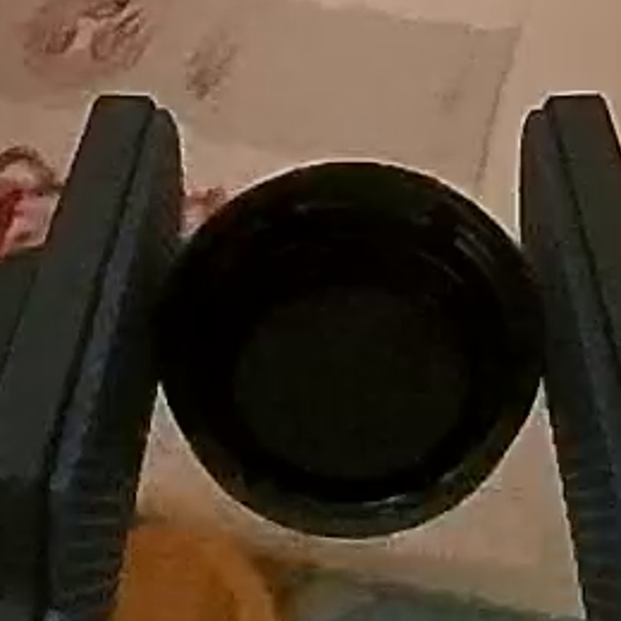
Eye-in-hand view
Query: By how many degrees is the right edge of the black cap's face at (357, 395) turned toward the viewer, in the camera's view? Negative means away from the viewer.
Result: 1
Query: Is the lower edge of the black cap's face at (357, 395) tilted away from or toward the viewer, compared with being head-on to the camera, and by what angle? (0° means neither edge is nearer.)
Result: 6 degrees away from the viewer
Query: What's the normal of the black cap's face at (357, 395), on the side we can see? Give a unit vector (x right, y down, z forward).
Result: (-0.05, 0.04, -1.00)
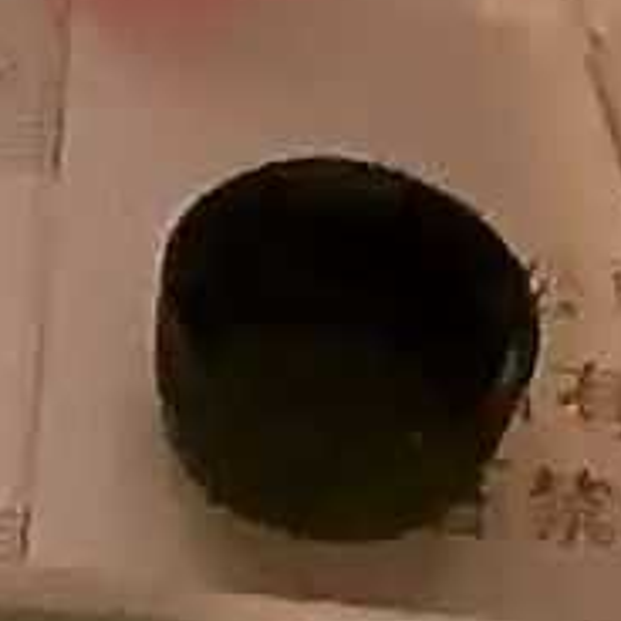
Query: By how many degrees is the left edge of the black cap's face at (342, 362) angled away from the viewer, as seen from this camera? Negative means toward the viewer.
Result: -5
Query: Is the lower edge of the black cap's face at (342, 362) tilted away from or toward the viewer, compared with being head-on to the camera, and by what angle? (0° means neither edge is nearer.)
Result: 31 degrees toward the viewer
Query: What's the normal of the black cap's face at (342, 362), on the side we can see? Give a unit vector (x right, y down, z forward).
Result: (0.06, -0.54, -0.84)
